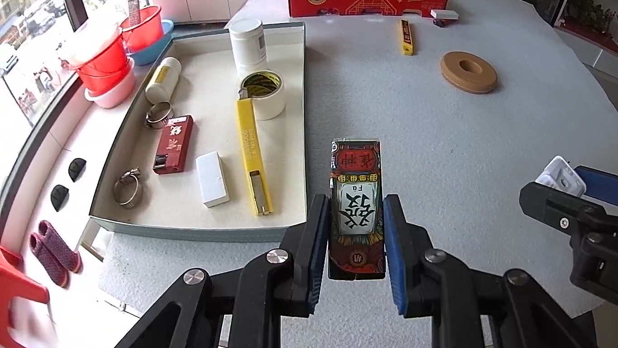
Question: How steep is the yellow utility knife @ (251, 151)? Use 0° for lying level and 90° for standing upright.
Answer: 15 degrees

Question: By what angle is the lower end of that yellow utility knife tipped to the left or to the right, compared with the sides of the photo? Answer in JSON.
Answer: {"direction": "right", "degrees": 10}

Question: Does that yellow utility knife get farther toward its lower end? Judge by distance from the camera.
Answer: no

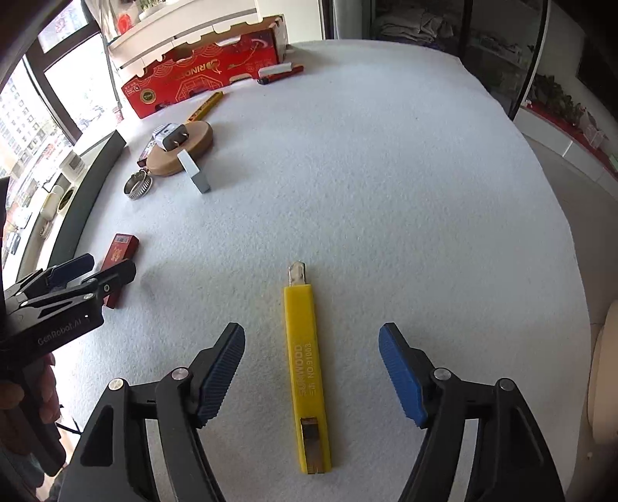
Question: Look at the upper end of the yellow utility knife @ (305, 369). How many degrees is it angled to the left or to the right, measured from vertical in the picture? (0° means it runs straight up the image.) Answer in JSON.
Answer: {"direction": "left", "degrees": 6}

